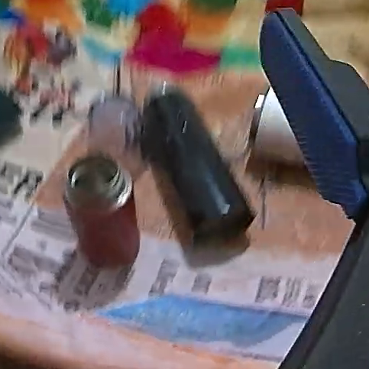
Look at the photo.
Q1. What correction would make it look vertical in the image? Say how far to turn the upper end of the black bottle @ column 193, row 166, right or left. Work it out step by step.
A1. Ends: upper column 156, row 90; lower column 230, row 240
Result: Turn it 26 degrees right

